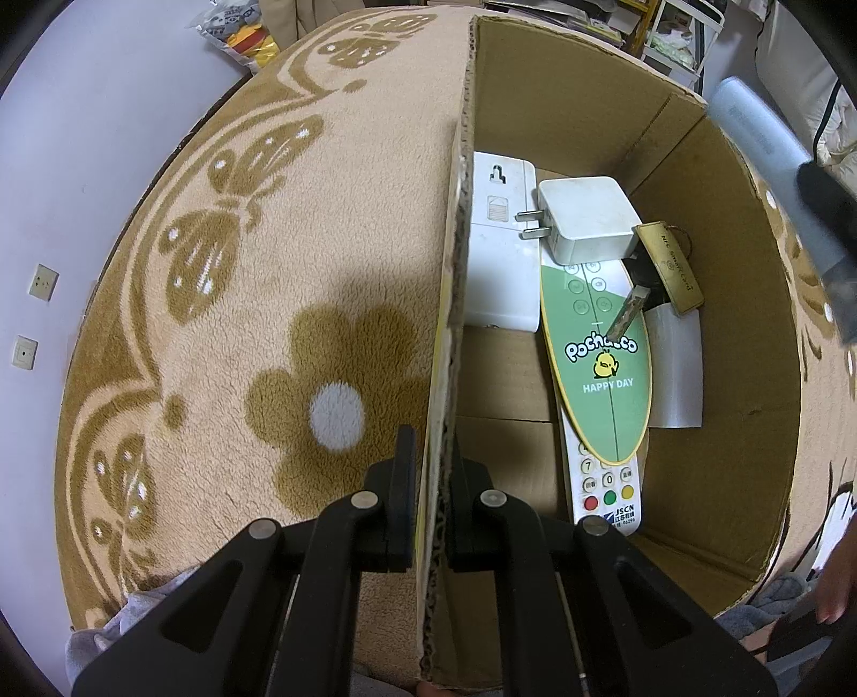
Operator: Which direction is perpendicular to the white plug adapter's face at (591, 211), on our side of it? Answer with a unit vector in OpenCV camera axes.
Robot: x=-0.11, y=-0.40, z=-0.91
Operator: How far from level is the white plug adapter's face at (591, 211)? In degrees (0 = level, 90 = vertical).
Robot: 11°
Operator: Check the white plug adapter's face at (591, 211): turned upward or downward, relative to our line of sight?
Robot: up
